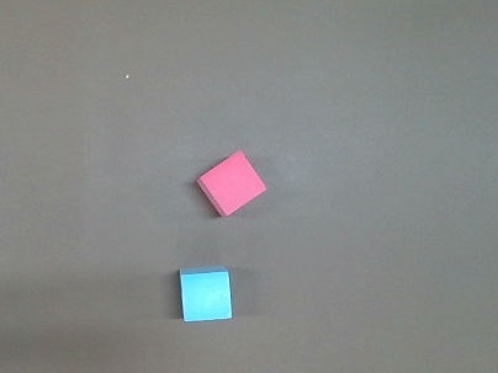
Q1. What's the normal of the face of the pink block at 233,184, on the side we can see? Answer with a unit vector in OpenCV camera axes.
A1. (0.17, -0.07, -0.98)

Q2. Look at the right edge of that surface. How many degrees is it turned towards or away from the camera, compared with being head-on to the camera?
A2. 8 degrees away

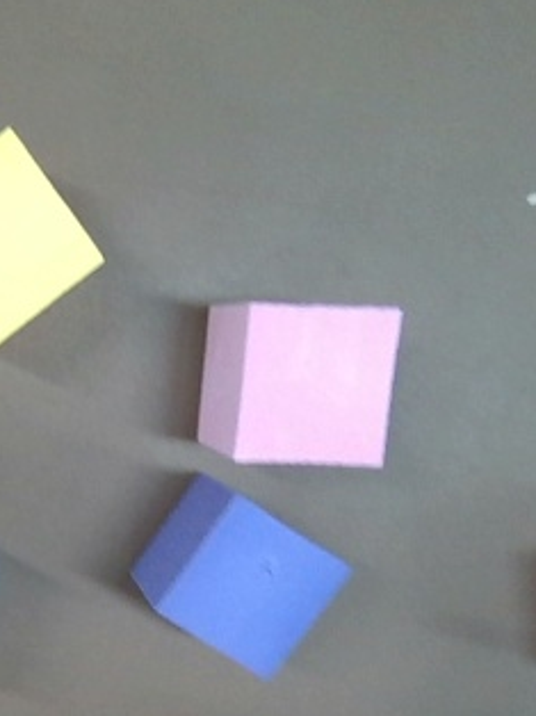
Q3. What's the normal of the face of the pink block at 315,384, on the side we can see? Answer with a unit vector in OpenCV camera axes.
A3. (0.31, 0.05, -0.95)

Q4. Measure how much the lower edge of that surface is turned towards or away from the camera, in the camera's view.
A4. 5 degrees away

